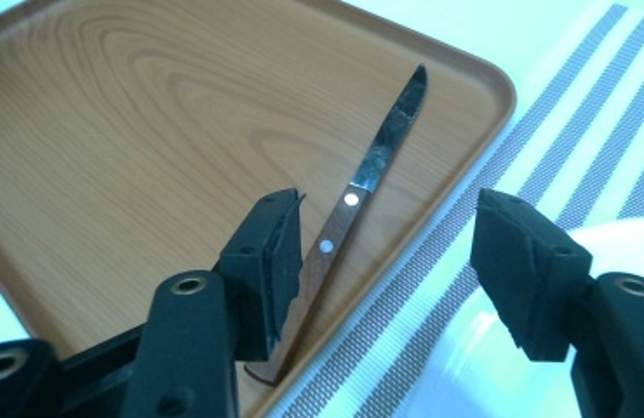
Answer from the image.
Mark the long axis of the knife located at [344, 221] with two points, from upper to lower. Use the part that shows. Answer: [425, 66] and [260, 381]
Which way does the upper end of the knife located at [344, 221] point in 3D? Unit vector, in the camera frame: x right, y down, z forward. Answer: (0.45, -0.80, 0.39)
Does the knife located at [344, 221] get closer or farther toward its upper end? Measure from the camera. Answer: farther
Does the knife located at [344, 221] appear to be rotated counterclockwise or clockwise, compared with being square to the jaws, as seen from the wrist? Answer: CW
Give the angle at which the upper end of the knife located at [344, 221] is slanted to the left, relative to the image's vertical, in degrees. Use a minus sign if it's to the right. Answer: -28
